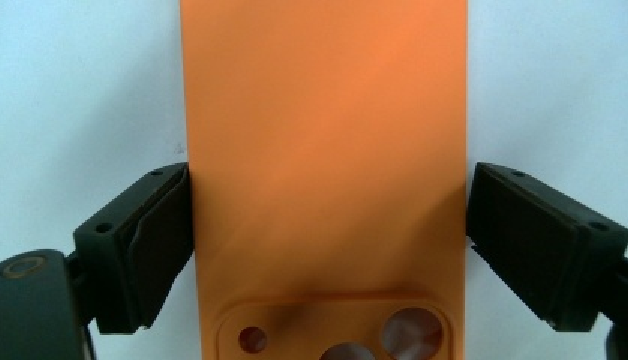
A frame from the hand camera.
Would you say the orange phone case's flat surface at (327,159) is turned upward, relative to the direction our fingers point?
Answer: Yes
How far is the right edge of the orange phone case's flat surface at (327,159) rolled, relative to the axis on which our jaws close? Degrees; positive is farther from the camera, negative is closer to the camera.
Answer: 1
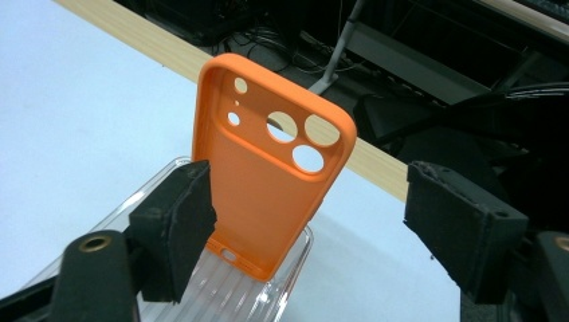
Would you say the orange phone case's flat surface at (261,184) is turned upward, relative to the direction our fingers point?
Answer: No
